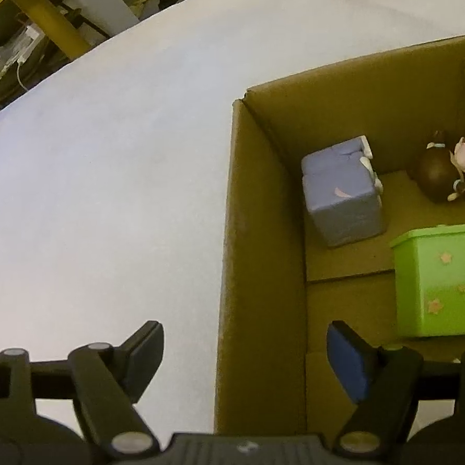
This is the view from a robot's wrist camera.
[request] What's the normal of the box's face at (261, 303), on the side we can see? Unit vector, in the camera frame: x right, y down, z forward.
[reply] x=0.86, y=-0.19, z=-0.47
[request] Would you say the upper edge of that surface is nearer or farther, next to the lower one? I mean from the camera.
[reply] farther
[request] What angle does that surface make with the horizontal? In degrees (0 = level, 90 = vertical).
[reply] 88°
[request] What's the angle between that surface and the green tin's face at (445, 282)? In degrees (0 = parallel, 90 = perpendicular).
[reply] 88°
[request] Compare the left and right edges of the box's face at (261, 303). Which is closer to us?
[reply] the left edge
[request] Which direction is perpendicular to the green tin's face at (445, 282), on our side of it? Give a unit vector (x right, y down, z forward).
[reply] x=-0.53, y=-0.18, z=-0.83
